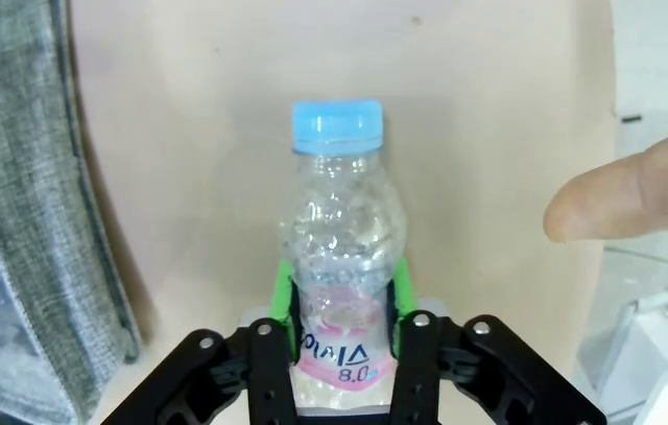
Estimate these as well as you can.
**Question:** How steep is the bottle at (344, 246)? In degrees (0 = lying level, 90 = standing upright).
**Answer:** 18 deg

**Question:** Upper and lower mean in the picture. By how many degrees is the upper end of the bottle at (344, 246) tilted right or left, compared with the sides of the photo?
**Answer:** 1 deg left

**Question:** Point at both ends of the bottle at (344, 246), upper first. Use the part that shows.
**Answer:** (342, 101) and (344, 391)

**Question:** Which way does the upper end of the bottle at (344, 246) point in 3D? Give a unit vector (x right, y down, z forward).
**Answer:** (-0.01, -1.00, -0.04)

